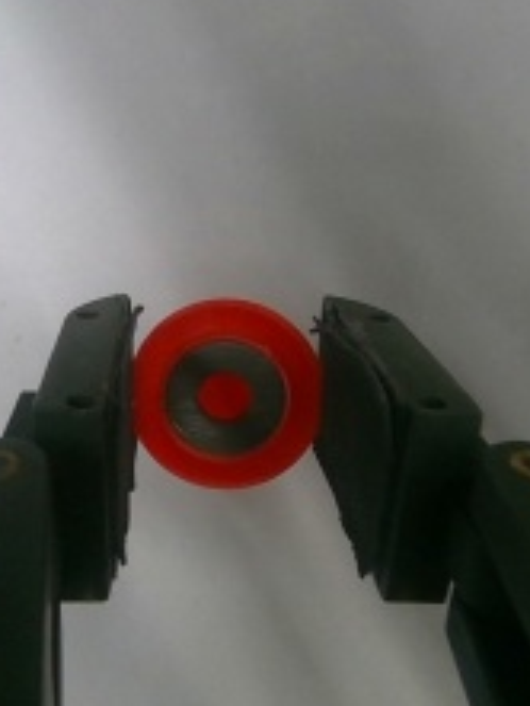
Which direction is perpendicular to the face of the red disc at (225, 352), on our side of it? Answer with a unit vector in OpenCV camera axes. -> (0.05, 0.28, -0.96)
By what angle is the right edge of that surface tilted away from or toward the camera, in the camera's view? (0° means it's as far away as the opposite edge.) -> 0 degrees
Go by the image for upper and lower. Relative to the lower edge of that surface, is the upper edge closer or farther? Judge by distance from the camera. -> closer
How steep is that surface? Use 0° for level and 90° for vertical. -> 17 degrees
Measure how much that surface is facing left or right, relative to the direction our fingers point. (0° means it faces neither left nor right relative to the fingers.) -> left by 5 degrees
